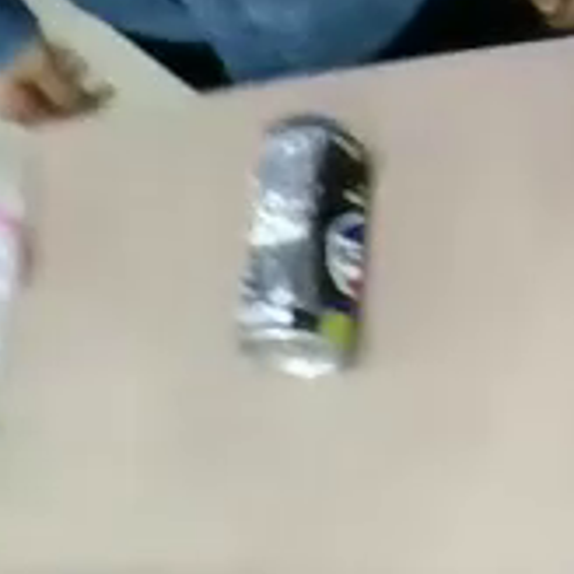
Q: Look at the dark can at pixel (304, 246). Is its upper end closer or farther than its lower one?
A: farther
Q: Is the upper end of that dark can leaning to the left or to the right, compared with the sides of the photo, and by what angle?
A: right by 6°
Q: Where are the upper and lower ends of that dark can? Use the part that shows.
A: (315, 116) and (289, 375)
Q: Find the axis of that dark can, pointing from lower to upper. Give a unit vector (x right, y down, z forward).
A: x=0.12, y=-0.93, z=0.35
